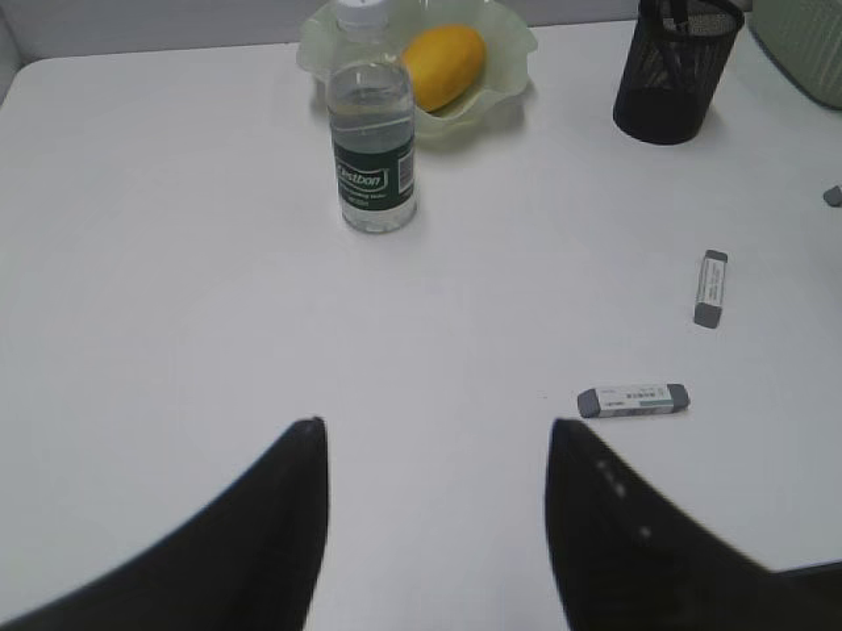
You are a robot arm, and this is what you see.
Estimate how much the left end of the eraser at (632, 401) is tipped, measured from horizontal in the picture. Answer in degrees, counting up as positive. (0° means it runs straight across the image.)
-3
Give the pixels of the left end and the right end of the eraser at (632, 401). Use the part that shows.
(578, 404) and (688, 397)
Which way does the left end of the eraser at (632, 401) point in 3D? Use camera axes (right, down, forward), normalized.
x=-1.00, y=0.05, z=-0.05
